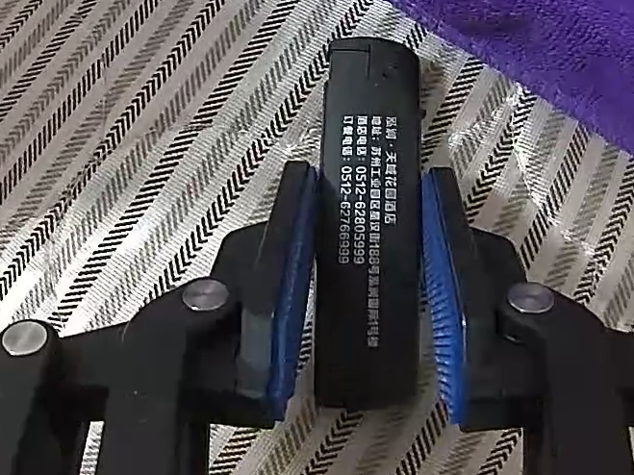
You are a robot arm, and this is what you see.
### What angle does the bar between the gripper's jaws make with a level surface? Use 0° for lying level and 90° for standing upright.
2 deg

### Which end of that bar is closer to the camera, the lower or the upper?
lower

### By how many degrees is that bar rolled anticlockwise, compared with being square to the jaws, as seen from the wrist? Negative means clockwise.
0

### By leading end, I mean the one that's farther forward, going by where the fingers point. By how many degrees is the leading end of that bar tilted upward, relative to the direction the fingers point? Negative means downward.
49

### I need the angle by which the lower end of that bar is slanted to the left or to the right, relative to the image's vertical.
0 deg

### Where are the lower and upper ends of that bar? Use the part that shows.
(363, 411) and (366, 37)

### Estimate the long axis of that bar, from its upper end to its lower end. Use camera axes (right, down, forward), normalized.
(-0.03, 0.99, -0.11)

